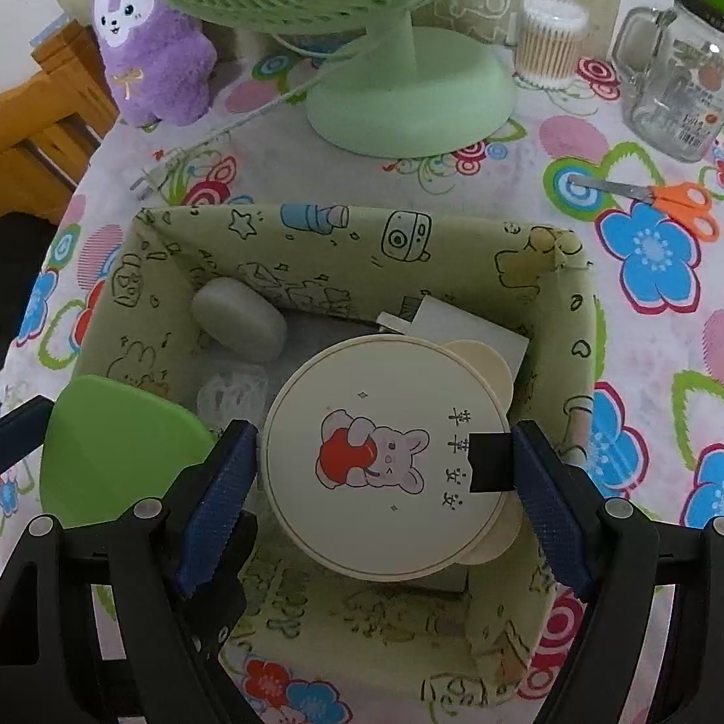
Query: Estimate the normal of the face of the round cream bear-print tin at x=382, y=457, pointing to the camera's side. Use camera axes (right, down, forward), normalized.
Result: x=-0.06, y=-0.20, z=-0.98
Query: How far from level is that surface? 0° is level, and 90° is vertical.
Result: 8 deg.
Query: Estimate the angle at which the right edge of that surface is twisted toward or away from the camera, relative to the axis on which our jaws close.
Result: 1 deg toward.
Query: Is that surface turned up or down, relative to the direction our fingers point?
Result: Up.
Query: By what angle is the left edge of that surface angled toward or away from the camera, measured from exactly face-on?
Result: 1 deg away.
